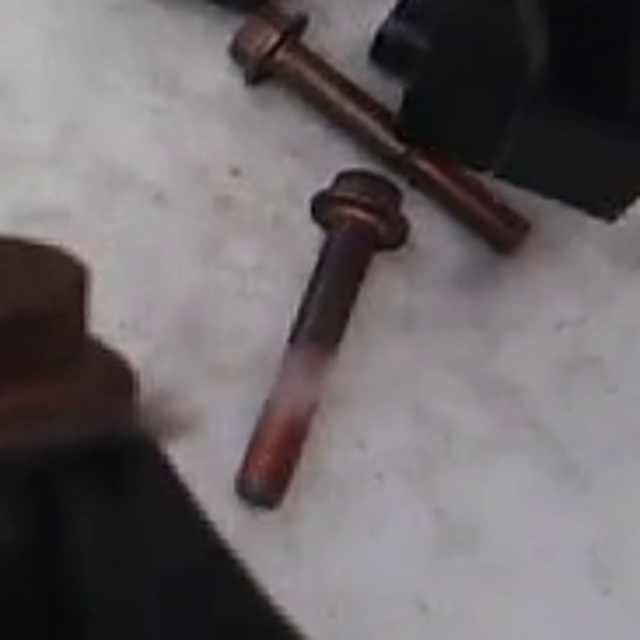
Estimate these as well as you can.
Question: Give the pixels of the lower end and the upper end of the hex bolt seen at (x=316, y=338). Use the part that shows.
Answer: (x=252, y=506) and (x=379, y=174)

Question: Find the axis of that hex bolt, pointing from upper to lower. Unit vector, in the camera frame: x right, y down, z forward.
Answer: (-0.33, 0.84, -0.43)

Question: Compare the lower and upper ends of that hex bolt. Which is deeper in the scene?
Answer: Upper.

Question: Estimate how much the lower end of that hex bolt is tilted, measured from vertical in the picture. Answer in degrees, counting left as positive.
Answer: 21

